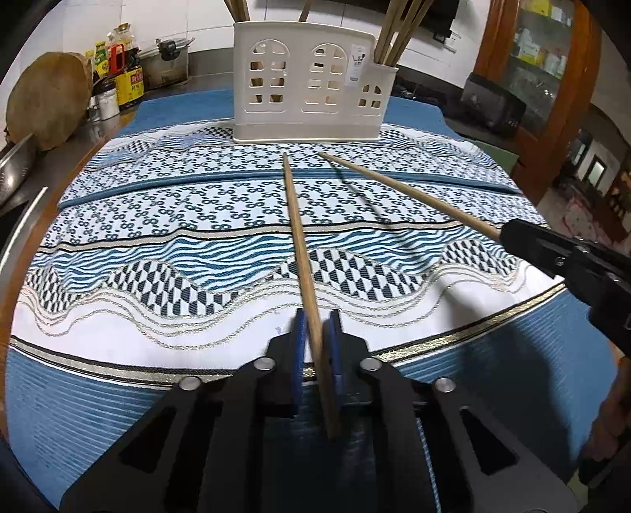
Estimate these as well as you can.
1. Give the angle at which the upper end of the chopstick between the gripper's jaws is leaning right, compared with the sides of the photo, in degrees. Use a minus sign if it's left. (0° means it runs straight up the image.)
-10
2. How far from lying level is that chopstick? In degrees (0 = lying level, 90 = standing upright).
0°
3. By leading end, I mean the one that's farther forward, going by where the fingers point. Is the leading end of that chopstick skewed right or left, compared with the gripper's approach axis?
left
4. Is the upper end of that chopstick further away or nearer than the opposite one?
further away
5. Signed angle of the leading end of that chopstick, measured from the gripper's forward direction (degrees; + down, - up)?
-37
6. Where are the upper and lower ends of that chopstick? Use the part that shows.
(284, 152) and (335, 437)
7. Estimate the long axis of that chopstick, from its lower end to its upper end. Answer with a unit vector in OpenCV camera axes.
x=-0.17, y=-0.79, z=0.59
